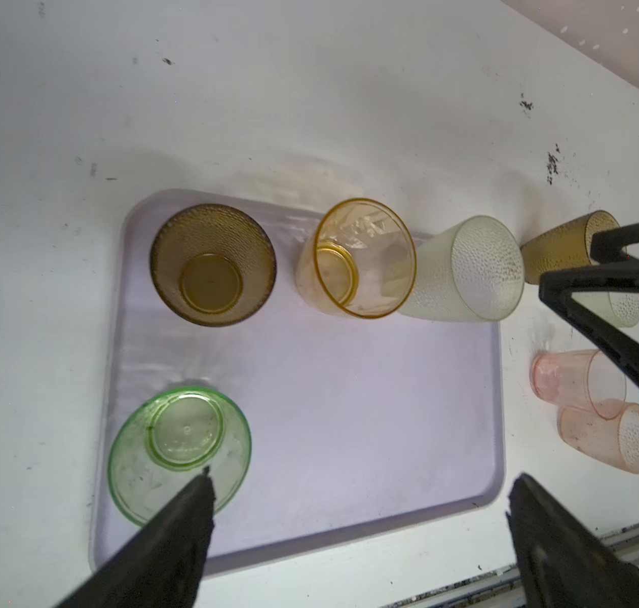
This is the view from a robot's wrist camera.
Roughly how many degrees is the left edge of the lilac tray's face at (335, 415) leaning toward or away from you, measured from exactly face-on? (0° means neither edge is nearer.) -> Toward by 22°
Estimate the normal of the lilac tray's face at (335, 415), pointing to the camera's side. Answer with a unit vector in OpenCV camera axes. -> [0.33, -0.10, -0.94]
